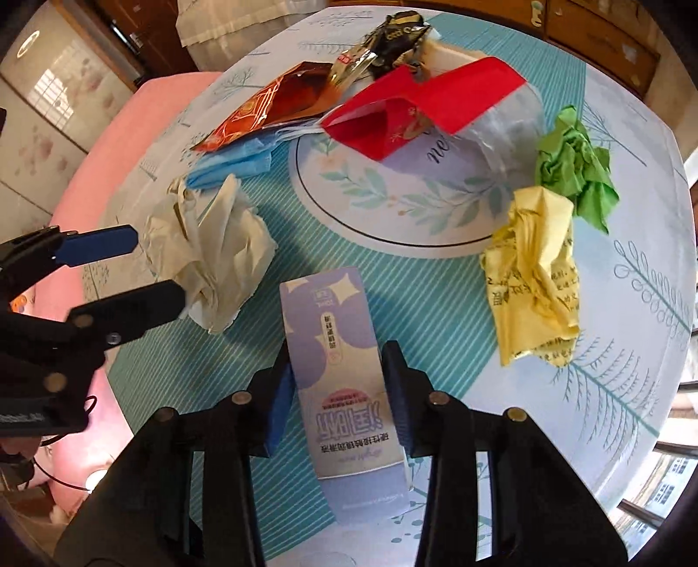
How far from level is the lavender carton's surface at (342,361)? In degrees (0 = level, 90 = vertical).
10 degrees.
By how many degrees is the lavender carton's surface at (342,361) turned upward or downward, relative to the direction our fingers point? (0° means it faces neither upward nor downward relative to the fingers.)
Upward by 40 degrees.
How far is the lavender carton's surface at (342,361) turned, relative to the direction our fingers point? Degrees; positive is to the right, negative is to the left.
-10
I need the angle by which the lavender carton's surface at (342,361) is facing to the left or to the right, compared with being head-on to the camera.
To the left by 7 degrees.
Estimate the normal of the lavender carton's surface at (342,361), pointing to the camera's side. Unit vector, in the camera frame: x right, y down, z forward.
(-0.10, -0.39, -0.91)
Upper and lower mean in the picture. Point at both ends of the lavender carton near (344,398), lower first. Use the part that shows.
(369,521) and (321,271)
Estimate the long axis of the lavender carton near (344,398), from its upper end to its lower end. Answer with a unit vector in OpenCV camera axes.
(0.19, 0.91, -0.36)
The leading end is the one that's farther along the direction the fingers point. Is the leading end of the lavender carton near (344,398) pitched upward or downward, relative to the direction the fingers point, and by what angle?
Upward by 51 degrees.
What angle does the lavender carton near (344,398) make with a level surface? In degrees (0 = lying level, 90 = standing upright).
2 degrees.
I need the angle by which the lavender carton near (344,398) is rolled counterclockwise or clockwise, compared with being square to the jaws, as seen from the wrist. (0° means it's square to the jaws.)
Counterclockwise by 13 degrees.
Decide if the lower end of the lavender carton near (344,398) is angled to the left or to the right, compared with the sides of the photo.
To the right.
